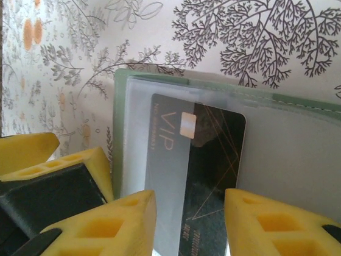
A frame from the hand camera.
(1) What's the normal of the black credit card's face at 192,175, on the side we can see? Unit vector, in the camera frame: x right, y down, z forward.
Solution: x=-0.71, y=0.08, z=-0.70
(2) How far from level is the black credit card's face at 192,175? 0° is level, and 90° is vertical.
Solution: 1 degree.
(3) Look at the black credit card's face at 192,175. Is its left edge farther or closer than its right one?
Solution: Farther.
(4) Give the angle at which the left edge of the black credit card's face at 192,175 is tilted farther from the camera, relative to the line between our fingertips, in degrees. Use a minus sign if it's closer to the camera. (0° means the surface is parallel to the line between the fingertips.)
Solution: 41
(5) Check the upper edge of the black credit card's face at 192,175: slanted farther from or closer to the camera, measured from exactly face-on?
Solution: Closer to the camera.
